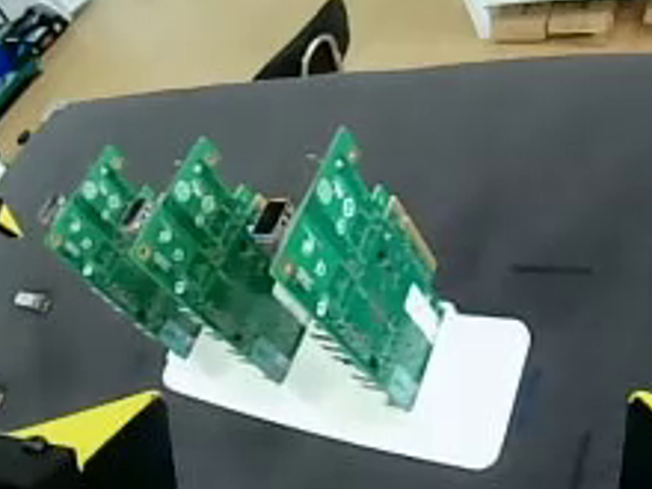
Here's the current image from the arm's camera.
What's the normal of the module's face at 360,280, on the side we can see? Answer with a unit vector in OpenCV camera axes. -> x=0.81, y=0.07, z=-0.58
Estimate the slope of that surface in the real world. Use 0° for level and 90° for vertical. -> 88 degrees.
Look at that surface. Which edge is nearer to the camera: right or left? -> Left.
